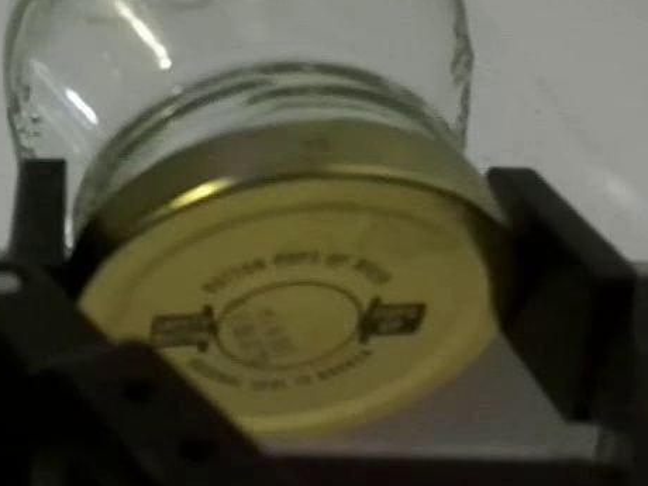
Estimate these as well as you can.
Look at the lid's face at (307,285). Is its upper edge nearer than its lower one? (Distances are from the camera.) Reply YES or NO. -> YES
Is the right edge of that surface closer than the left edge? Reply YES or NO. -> NO
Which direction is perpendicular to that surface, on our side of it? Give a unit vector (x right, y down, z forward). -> [0.21, 0.73, -0.65]
